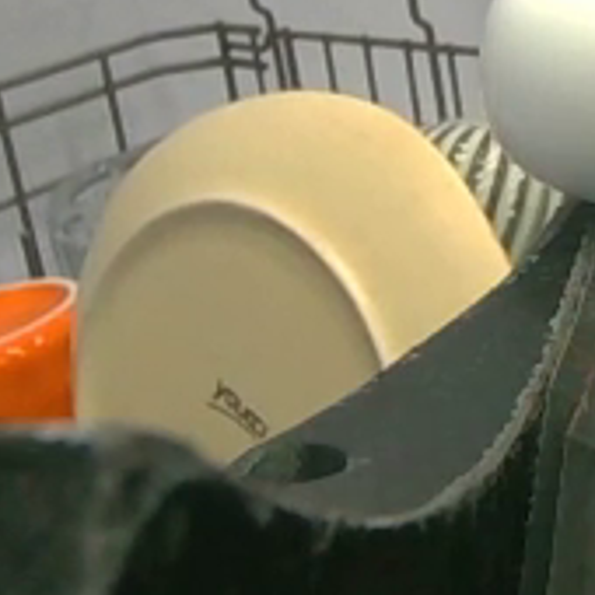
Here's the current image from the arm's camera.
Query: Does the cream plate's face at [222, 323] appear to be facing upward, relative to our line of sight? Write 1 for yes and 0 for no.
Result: 0
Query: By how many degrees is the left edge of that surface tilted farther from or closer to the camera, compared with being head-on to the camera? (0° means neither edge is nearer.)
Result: 49 degrees farther from the camera.
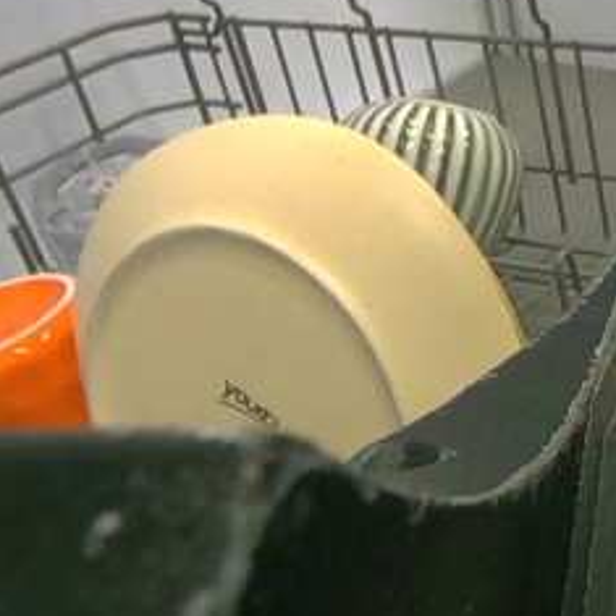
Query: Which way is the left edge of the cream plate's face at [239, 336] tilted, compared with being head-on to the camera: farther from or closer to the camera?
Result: Farther from the camera.
